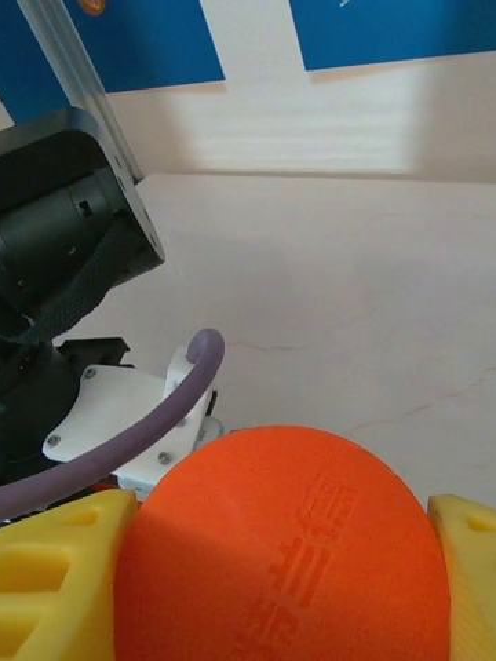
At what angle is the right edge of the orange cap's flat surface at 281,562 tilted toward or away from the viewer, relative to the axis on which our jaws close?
Away by 2°

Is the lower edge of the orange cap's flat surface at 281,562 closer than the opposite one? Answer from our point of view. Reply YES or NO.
YES

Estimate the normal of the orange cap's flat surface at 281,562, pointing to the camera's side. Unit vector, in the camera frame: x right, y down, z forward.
[-0.01, -0.52, -0.85]

